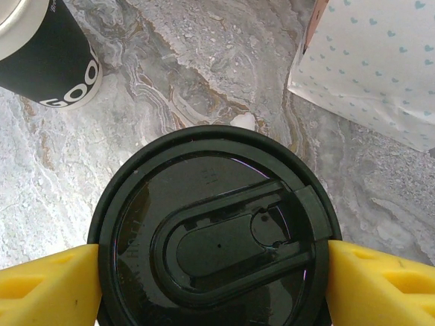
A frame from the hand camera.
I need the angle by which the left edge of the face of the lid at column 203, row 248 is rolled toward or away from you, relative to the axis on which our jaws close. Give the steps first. Normal (right, down, forward): (-0.02, -0.30, -0.95)
Line between the fingertips: (1.00, -0.02, 0.02)
Result: 2 degrees away from me.
